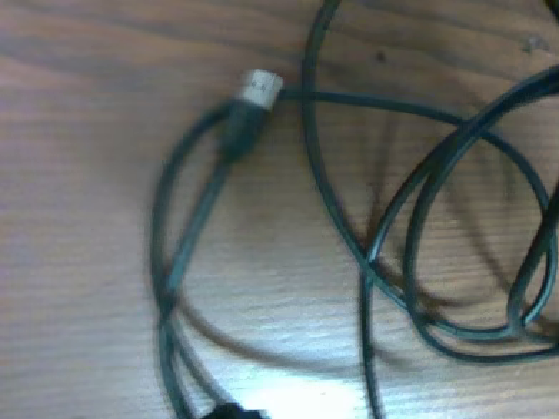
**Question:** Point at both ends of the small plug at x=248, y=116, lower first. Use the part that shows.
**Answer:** x=227, y=162 and x=269, y=70

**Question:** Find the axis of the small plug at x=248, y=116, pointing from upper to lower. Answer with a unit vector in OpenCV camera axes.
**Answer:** [-0.40, 0.91, 0.05]

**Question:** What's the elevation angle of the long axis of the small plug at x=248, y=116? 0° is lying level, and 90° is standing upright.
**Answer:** 4 degrees

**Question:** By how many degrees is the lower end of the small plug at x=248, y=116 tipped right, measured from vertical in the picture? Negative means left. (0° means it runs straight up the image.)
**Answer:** -25

